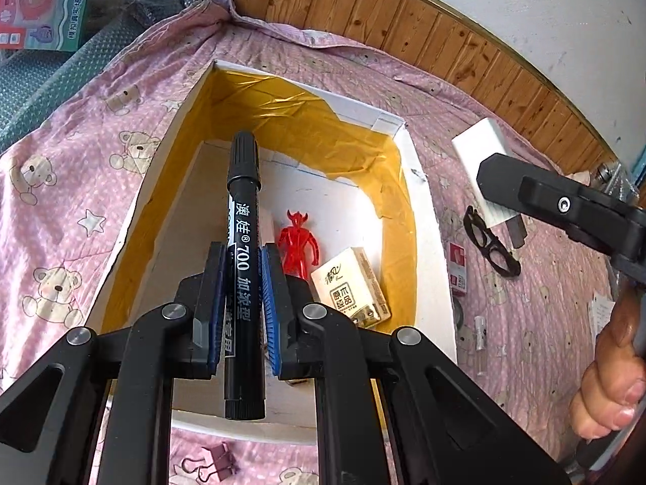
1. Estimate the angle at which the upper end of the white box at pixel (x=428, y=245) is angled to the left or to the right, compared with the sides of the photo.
to the left by 8°
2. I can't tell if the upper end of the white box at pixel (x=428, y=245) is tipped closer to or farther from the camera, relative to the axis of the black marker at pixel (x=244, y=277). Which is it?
farther from the camera
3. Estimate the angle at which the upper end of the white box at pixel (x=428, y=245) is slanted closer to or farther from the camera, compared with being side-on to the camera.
farther from the camera by 32°
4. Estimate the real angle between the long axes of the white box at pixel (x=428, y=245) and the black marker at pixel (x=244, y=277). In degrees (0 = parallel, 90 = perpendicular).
11°
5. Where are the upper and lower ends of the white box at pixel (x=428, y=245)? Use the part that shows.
(x=402, y=126) and (x=436, y=365)
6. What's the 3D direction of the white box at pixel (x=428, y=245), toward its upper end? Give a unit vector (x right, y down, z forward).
x=0.04, y=-0.87, z=0.49
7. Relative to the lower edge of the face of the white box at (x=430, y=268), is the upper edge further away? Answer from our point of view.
yes
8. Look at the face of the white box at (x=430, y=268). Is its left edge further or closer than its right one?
further
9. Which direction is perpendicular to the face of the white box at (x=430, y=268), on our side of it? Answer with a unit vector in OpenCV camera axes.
x=-0.94, y=-0.20, z=-0.28
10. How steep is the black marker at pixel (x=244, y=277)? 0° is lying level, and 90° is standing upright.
1°
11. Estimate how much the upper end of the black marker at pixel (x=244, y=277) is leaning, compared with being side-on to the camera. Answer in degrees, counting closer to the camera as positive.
-25
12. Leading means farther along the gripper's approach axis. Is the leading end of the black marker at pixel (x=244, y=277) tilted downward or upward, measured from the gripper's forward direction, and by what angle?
upward by 36°
